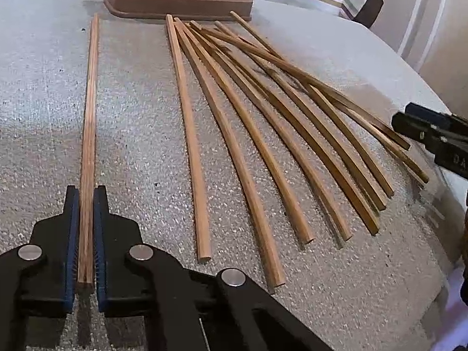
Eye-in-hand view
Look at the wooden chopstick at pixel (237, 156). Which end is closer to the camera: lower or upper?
Lower.
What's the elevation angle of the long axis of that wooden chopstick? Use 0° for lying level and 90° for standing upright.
0 deg.
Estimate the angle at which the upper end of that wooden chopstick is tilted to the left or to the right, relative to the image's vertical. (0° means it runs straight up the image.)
Left by 21 deg.
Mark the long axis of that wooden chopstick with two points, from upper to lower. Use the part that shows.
(177, 31) and (278, 286)
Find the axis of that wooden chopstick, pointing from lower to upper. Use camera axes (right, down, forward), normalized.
(-0.31, -0.80, 0.51)
